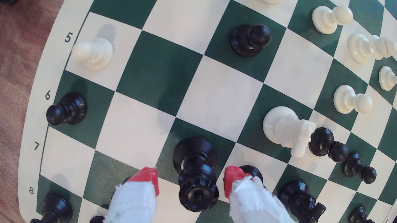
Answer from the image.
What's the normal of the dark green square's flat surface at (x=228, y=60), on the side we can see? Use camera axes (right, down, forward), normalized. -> (0.04, 0.15, -0.99)
